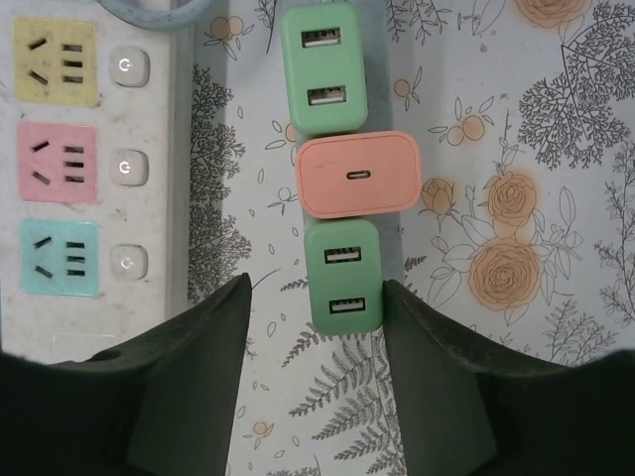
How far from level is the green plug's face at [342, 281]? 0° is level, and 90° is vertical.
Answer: 2 deg.
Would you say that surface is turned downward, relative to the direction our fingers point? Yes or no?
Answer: No.
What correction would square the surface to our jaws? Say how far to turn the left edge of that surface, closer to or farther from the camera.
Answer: 0 deg.
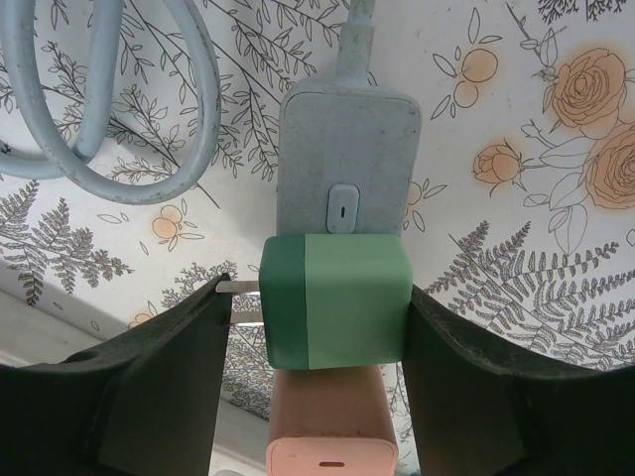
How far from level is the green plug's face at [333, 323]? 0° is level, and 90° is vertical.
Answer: 6 deg.
